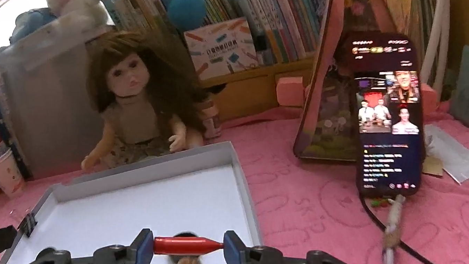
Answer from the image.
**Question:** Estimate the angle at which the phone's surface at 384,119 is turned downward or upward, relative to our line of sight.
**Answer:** Down by 5°.

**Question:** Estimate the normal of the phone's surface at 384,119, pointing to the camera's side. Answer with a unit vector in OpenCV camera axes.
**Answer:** (-0.39, 0.14, -0.91)

